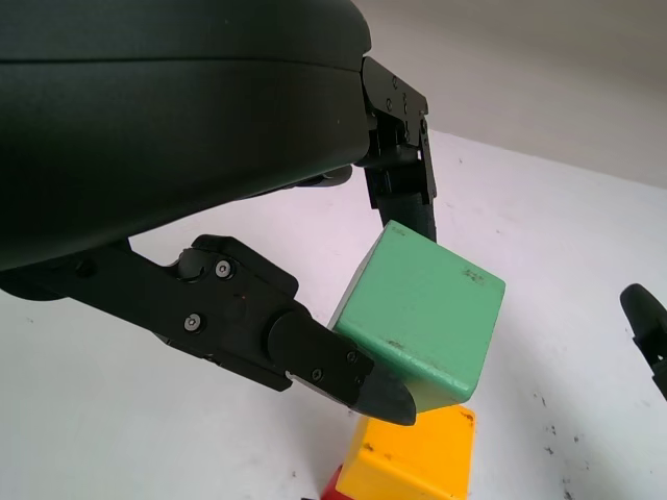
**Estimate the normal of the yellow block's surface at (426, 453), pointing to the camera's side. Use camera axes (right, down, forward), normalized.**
x=0.26, y=-0.68, z=-0.69

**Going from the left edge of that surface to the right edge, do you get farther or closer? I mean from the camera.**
farther

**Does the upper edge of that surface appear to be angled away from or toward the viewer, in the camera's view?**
away

